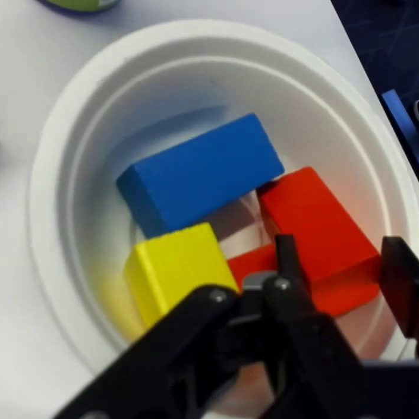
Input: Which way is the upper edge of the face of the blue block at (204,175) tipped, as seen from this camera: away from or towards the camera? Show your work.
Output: Normal (right, down, forward): (0.34, -0.25, -0.91)
Result: away from the camera
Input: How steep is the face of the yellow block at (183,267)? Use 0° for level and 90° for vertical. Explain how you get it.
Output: Normal (right, down, forward): (0.30, -0.41, -0.86)
Up: (0.37, -0.26, -0.89)
Result: 10°
